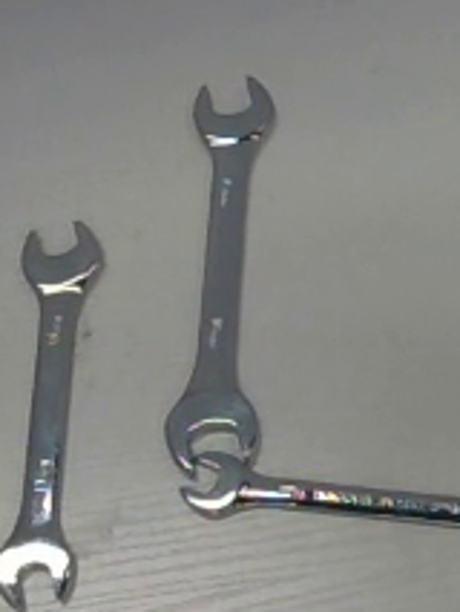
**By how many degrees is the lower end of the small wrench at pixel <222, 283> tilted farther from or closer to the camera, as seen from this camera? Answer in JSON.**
{"direction": "closer", "degrees": 30}

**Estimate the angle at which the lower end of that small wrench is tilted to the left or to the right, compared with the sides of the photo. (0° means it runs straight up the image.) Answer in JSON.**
{"direction": "left", "degrees": 4}

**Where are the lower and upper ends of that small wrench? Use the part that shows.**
<207, 474> and <238, 77>

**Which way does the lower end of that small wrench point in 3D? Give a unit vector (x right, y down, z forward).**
[-0.07, 0.88, -0.47]

